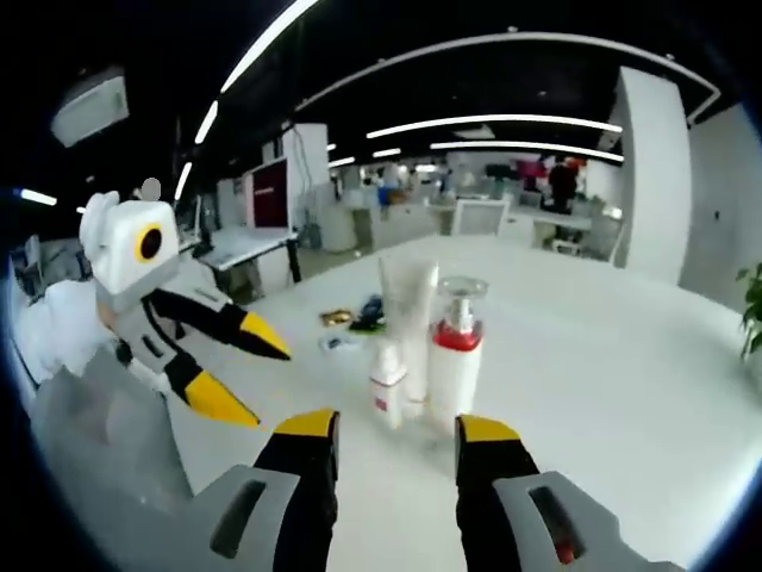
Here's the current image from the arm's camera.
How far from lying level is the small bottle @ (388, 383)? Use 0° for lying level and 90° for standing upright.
82 deg
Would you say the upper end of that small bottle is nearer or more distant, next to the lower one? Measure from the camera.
nearer
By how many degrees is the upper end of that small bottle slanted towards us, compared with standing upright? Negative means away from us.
-8
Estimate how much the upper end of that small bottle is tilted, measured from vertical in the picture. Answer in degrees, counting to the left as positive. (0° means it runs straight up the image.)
2
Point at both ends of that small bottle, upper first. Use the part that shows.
(387, 337) and (390, 428)
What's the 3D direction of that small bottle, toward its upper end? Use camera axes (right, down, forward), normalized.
[-0.03, -0.97, -0.25]
